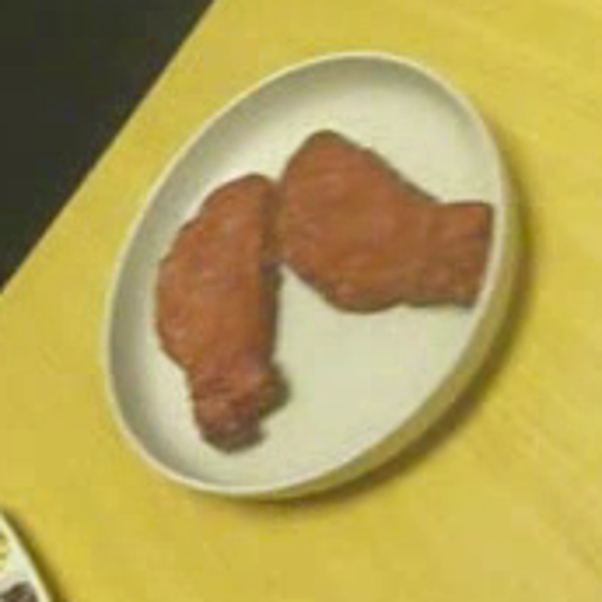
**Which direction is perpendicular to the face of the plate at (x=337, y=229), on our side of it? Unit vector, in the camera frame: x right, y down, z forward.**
[-0.57, -0.39, -0.72]

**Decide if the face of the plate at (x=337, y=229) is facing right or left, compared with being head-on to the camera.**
left

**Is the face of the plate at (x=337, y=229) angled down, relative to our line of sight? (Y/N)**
N

